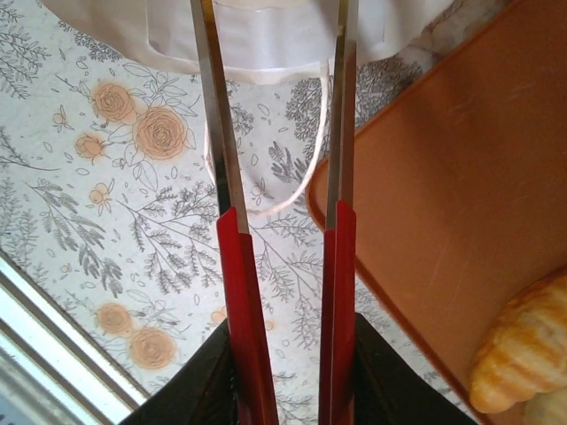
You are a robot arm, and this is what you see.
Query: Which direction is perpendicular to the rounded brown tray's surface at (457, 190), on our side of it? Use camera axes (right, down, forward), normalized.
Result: x=0.03, y=0.17, z=-0.98
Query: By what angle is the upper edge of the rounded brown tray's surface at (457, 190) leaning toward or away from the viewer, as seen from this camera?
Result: 8 deg toward
